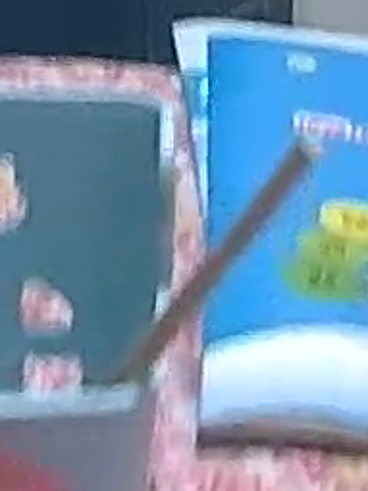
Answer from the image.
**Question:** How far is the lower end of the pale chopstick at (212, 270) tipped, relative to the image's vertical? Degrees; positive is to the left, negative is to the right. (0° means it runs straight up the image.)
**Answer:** 39

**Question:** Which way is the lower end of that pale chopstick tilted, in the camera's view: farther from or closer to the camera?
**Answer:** Farther

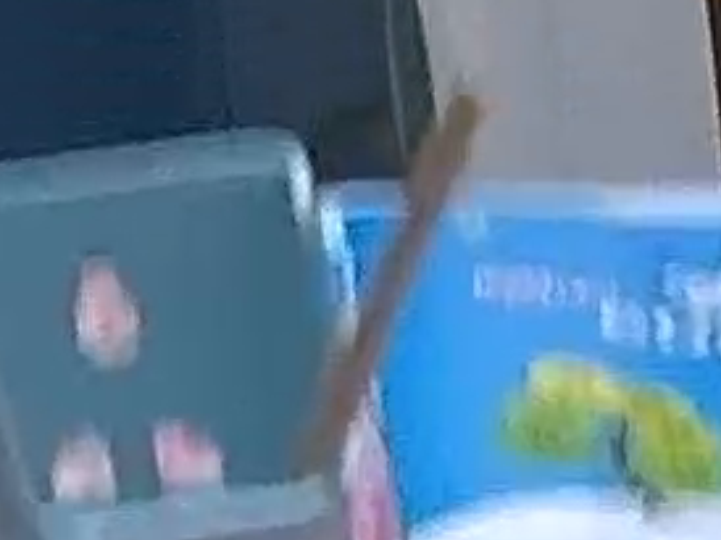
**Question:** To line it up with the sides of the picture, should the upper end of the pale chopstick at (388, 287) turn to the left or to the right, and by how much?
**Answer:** Turn it left by 23 degrees

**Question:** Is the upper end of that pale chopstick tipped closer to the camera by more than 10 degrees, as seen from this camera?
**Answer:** Yes

